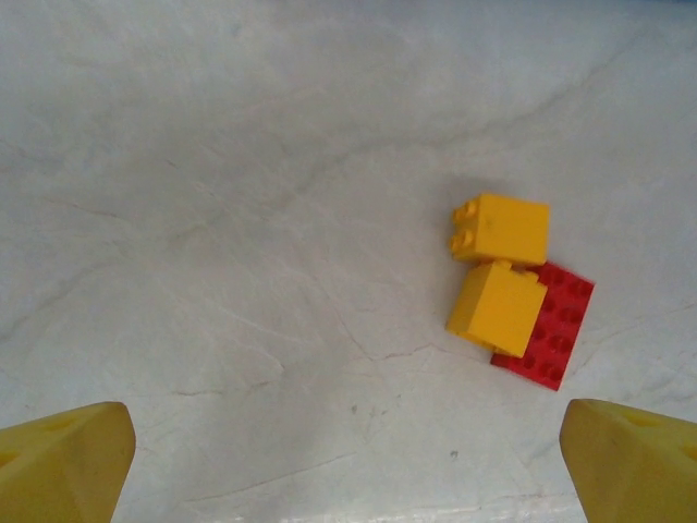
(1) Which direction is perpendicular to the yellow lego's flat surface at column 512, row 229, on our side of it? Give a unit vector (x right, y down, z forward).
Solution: (0.08, -0.13, -0.99)
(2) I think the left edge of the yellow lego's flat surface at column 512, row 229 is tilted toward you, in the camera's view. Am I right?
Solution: Yes.
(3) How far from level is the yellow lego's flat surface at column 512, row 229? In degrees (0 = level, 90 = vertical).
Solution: 3°.
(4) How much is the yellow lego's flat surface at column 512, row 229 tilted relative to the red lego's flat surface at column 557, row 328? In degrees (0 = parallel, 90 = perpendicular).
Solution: 6°.
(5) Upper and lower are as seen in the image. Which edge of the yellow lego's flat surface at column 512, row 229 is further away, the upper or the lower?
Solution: Upper.
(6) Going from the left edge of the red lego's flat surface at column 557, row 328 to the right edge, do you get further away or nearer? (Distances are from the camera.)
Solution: Further away.
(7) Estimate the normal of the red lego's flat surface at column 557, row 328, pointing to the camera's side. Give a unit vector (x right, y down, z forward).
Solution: (0.18, -0.10, -0.98)
